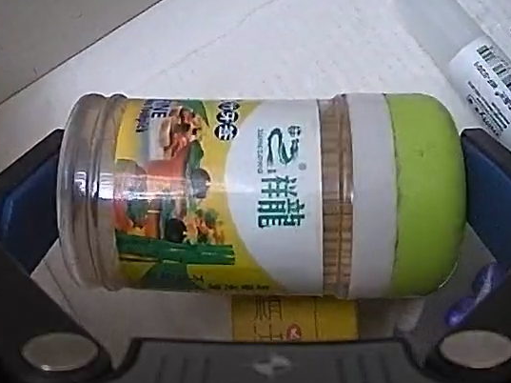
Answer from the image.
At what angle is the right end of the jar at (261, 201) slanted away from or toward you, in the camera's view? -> 1° toward me
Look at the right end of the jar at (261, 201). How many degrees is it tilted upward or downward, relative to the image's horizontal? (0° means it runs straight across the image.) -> 0°
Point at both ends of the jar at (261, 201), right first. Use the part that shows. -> (465, 196) and (56, 193)
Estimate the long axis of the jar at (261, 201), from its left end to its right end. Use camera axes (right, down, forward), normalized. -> [1.00, 0.01, -0.02]
